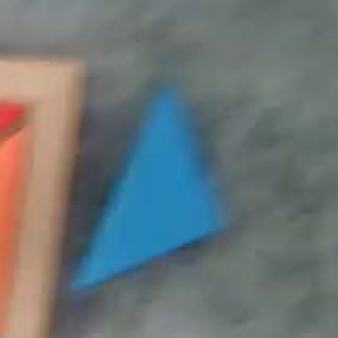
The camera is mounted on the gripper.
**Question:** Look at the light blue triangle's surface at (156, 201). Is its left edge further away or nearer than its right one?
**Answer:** nearer

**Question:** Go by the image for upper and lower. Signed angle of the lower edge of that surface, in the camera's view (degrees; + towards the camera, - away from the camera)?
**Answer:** 0

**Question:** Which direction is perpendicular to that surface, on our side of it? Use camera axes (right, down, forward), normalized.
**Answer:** (0.25, -0.05, -0.97)

